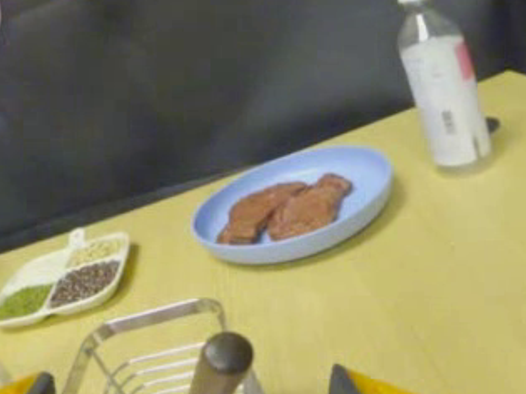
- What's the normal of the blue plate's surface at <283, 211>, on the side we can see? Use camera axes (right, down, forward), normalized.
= [-0.38, -0.84, -0.40]
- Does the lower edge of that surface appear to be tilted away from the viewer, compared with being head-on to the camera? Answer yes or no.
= no
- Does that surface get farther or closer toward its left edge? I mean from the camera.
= farther
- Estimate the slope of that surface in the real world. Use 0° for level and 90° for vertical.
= 4 degrees
